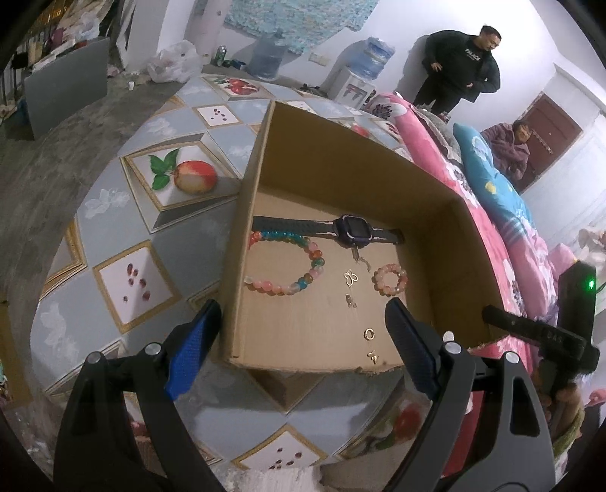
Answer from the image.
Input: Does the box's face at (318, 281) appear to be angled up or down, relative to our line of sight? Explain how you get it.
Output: Normal (right, down, forward): x=0.38, y=-0.46, z=-0.80
Result: up
